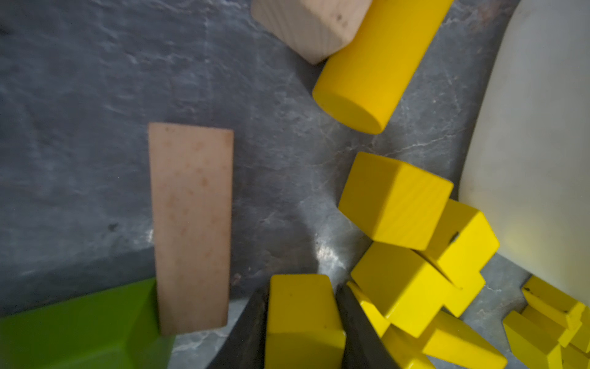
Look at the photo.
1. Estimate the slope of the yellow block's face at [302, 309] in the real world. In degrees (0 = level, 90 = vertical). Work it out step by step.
Normal (right, down, forward): x=0.03, y=-0.97, z=-0.25
Up: x=0.28, y=0.26, z=-0.92
Result: 89 deg
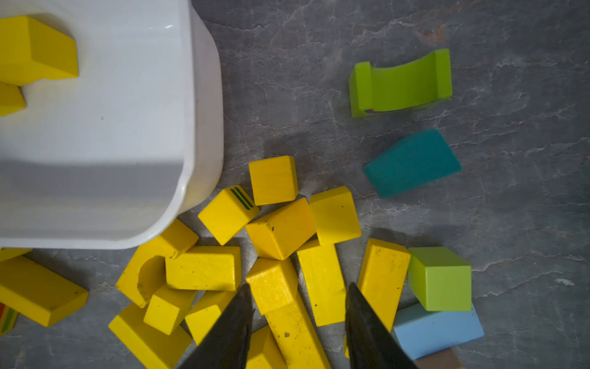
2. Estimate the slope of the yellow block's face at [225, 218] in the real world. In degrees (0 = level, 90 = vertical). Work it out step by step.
Normal (right, down, forward): x=-0.08, y=0.12, z=-0.99
Up: x=-0.09, y=0.11, z=-0.99
Result: 1 deg
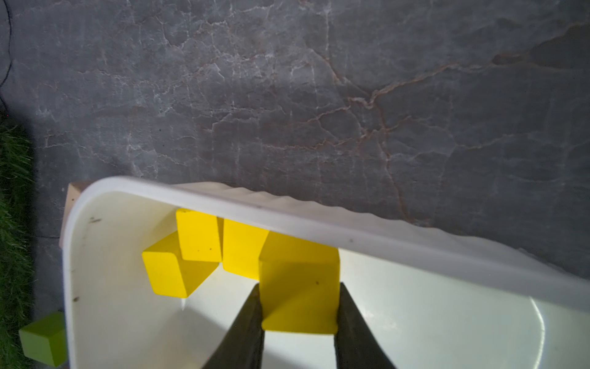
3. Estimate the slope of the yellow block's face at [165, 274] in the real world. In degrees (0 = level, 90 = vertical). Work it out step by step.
Normal (right, down, forward): x=-0.29, y=0.22, z=-0.93
Up: x=-0.33, y=0.13, z=-0.94
Result: 6 deg
